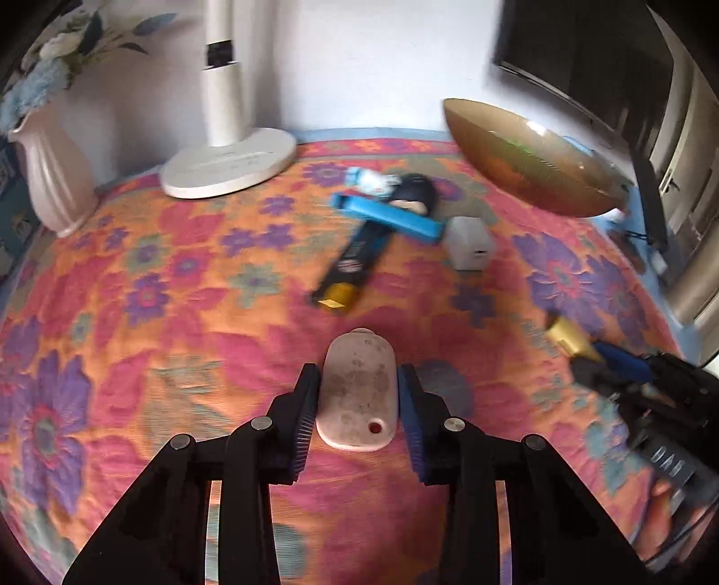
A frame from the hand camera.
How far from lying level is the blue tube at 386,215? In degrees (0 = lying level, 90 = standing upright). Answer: 1 degree
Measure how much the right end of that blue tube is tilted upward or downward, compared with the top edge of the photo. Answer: down by 18 degrees
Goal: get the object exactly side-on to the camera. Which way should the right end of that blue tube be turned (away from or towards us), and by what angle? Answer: turn it away from us by 12 degrees
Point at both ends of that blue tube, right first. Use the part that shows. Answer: 441,235 and 329,199
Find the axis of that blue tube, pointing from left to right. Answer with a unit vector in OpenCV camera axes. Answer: x=0.91, y=0.35, z=-0.19
